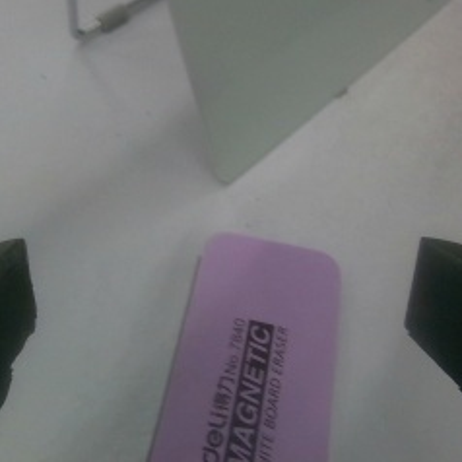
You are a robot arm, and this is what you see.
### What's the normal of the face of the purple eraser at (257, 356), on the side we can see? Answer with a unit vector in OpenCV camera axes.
x=0.09, y=-0.50, z=-0.86

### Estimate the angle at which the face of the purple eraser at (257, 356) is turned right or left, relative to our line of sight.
Right by 9°.

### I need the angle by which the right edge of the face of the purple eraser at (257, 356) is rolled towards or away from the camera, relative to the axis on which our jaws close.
Towards by 1°.

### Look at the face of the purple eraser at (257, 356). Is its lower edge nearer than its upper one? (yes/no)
Yes.

